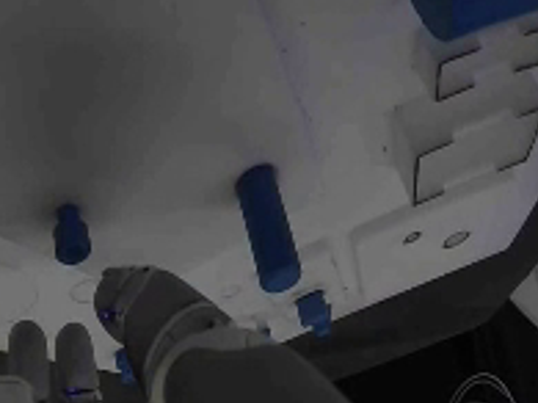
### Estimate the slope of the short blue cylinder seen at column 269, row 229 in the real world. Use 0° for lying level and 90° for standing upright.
88°

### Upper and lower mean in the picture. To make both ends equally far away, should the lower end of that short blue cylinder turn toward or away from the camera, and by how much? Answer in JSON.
{"turn": "away", "degrees": 24}

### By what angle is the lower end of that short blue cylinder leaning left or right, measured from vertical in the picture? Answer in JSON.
{"direction": "right", "degrees": 16}

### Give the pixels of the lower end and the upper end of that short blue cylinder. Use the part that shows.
column 285, row 290 and column 251, row 168

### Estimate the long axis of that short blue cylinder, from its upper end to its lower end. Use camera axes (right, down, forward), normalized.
(0.30, 0.84, -0.44)

